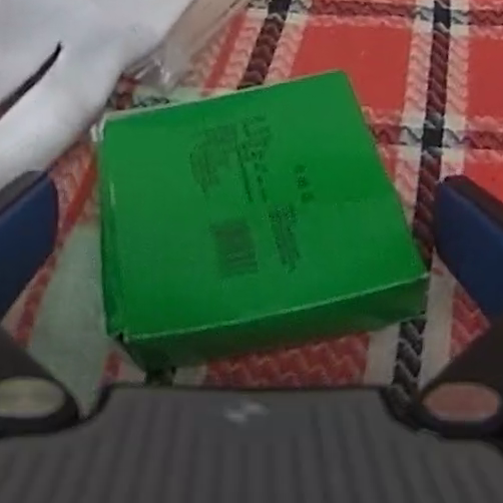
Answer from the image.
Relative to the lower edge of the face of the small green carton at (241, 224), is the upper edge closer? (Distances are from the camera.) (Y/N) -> N
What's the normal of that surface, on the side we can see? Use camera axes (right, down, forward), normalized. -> [-0.10, -0.50, -0.86]
